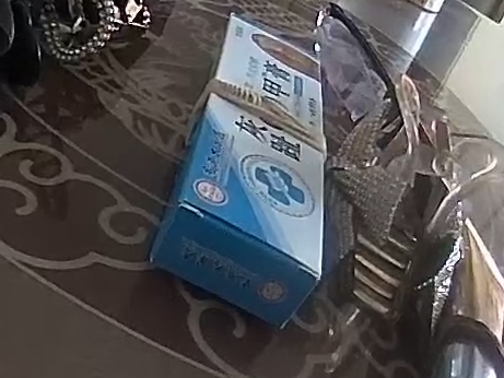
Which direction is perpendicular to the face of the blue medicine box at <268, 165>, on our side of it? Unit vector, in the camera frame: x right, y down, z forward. (0.46, -0.72, -0.52)
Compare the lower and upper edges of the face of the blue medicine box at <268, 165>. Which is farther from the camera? upper
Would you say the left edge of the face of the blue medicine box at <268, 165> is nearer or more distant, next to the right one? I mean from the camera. nearer
